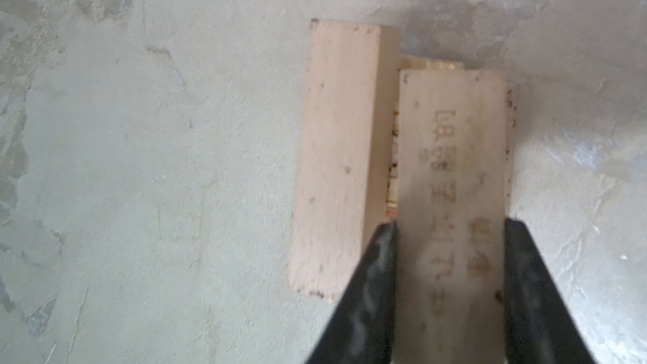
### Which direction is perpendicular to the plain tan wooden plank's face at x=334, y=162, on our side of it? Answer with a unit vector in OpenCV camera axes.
[-0.54, 0.25, -0.80]

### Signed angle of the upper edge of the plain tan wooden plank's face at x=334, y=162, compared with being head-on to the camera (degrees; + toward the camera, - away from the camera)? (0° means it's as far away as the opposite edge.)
15

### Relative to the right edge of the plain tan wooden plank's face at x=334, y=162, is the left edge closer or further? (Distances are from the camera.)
Further

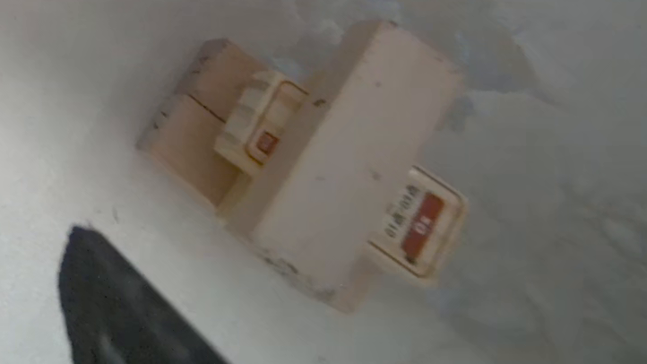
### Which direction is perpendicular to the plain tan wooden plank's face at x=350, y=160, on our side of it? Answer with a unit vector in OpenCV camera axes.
[0.51, 0.03, -0.86]

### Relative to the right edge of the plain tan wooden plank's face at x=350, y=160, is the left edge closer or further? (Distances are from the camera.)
Closer

